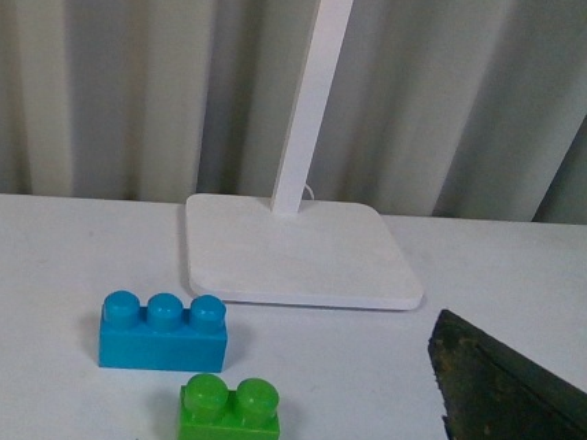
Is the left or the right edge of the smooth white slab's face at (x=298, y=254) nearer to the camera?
left

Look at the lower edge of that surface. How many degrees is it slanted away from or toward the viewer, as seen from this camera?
toward by 56°

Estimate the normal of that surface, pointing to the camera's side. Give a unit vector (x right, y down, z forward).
x=0.20, y=-0.85, z=-0.49

